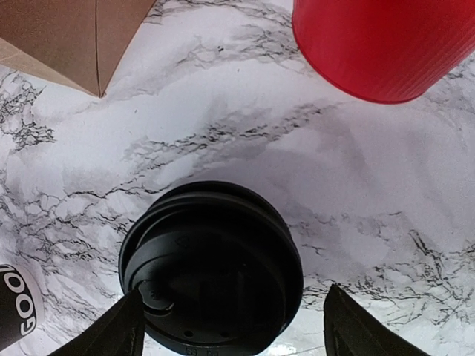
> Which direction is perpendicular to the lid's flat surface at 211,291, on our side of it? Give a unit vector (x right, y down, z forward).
x=-0.04, y=0.10, z=-0.99
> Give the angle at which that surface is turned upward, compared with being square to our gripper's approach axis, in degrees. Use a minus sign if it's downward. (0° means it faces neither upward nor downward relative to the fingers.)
20
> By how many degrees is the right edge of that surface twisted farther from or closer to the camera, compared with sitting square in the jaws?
3 degrees closer
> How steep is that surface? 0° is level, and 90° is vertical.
12 degrees
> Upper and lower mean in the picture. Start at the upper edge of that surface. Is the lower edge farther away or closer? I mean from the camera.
farther away
